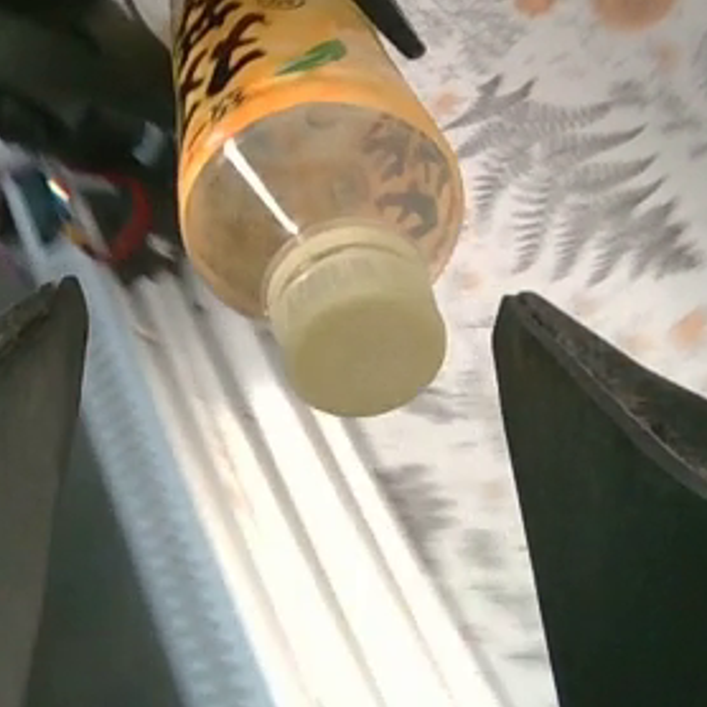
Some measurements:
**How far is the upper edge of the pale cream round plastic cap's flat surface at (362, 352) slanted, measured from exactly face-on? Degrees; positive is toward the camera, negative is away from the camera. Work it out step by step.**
Normal (right, down, forward): x=0.19, y=0.50, z=-0.84
Result: 31

